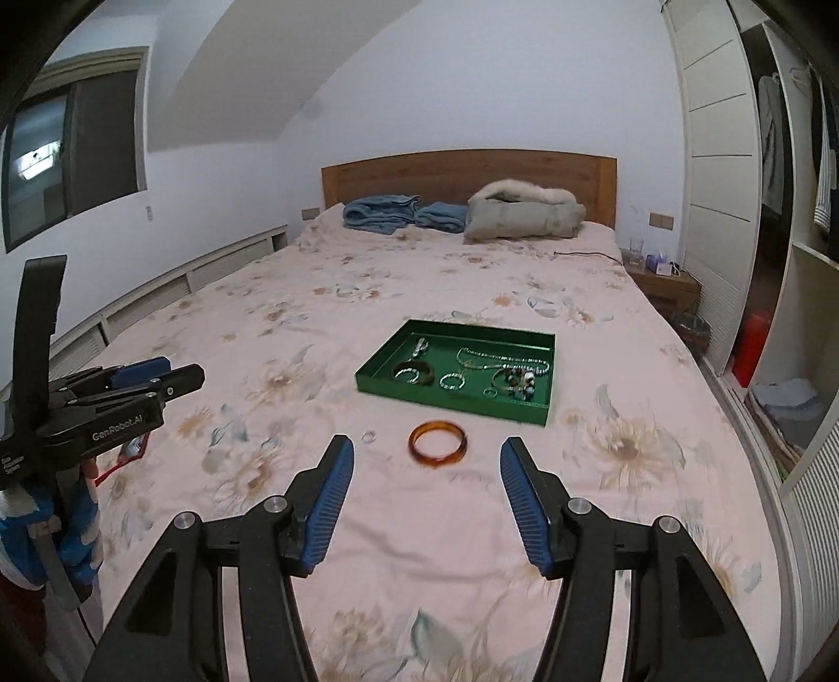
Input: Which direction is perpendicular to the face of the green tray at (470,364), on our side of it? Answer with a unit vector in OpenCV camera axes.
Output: x=-0.08, y=-0.88, z=-0.47
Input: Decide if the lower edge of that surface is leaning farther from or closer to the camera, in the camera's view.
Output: closer
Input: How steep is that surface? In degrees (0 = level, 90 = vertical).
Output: 1 degree
